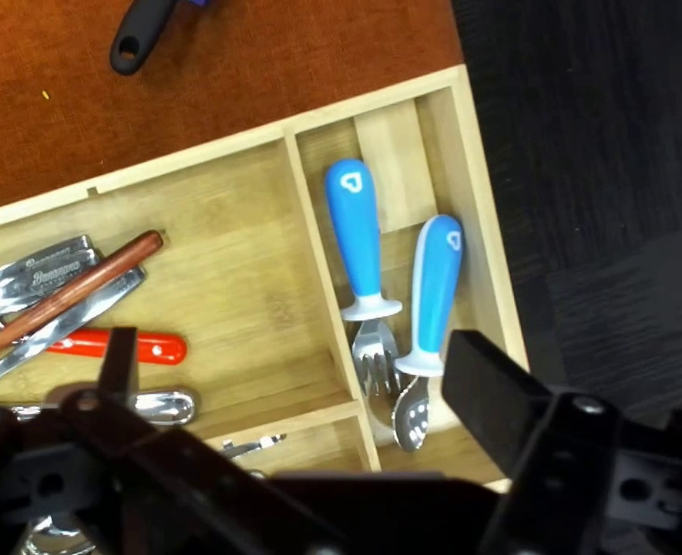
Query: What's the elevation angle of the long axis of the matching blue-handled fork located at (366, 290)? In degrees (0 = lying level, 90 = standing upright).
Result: 3 degrees
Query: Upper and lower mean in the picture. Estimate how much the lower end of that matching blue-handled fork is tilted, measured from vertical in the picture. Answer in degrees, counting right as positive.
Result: 8
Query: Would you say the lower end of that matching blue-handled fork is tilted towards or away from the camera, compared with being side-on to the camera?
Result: away from the camera
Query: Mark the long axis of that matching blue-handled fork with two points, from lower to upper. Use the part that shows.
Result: (386, 425) and (347, 158)
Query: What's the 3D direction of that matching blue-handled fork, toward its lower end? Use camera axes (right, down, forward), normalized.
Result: x=0.14, y=0.95, z=0.27
